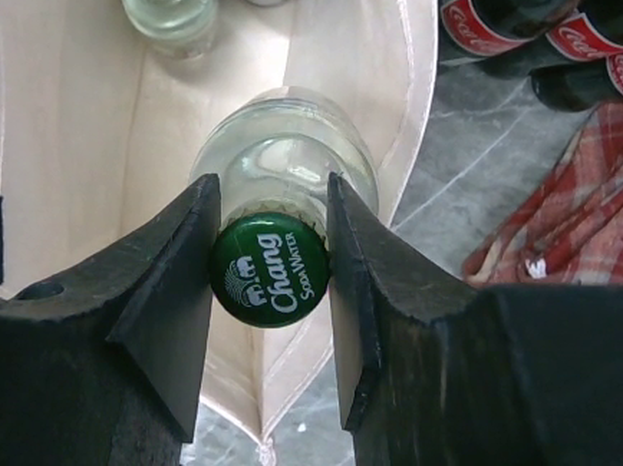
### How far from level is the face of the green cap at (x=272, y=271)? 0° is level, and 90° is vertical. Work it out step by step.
Normal (right, down, forward): [0.02, 0.38, -0.93]
Up: [0.12, 0.15, -0.98]
Result: 15 degrees

